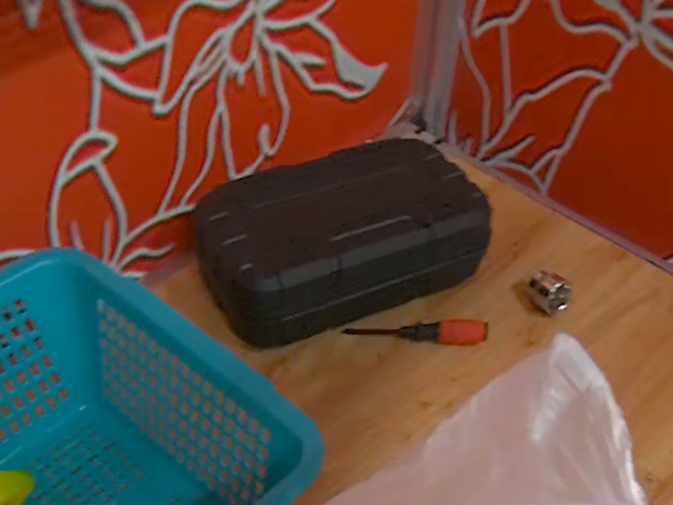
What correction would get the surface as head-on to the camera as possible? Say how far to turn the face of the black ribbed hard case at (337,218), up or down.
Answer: Turn it 57 degrees down.
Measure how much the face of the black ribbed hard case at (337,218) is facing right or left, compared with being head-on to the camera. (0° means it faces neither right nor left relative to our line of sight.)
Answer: 6 degrees right.
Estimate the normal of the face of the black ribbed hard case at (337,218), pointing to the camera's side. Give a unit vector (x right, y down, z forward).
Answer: x=0.06, y=-0.81, z=-0.58
